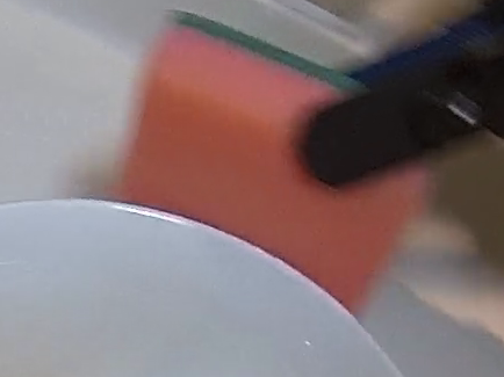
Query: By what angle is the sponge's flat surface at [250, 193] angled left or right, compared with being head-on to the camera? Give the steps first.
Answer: Normal (right, down, forward): x=0.05, y=0.21, z=-0.98
Result: 3 degrees right
